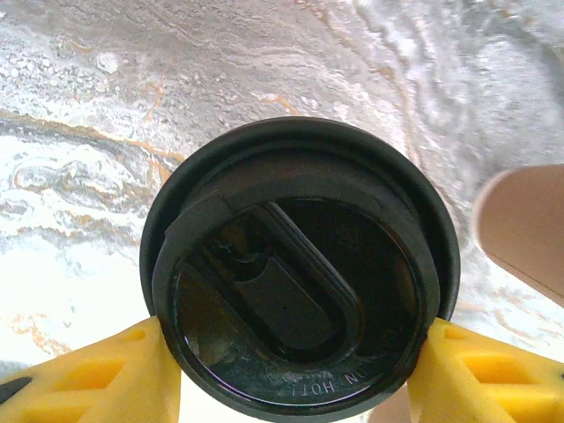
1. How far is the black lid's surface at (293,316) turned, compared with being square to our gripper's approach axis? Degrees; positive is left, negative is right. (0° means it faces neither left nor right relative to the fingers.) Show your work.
Normal (right, down, forward): x=-0.03, y=0.33, z=-0.94
Fingers: x=0.02, y=-0.43, z=0.90
Result: 1
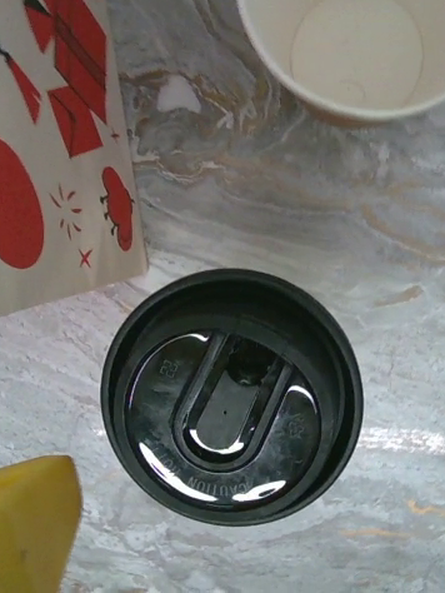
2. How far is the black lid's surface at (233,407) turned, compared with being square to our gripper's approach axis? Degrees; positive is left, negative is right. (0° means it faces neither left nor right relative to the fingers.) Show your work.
Normal (right, down, forward): x=-0.18, y=0.18, z=-0.97
Fingers: x=0.09, y=-0.43, z=0.90
Result: 4
